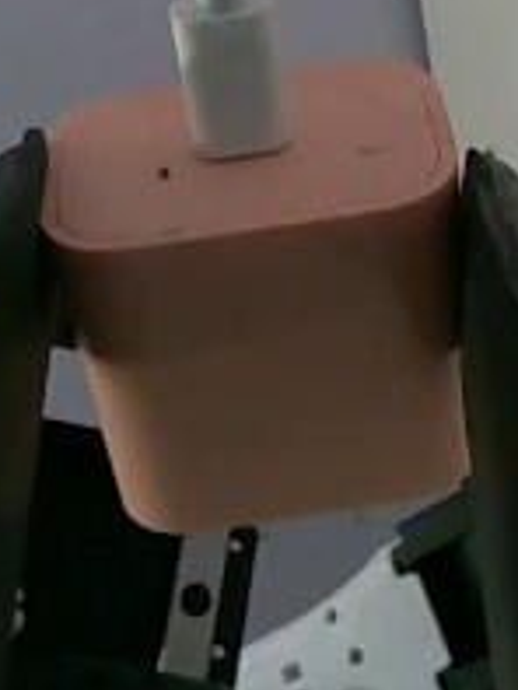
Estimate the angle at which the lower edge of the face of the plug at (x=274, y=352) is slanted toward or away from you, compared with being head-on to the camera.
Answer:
Away by 44 deg.
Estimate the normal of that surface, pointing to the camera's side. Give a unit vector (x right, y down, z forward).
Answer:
[0.05, 0.69, -0.72]
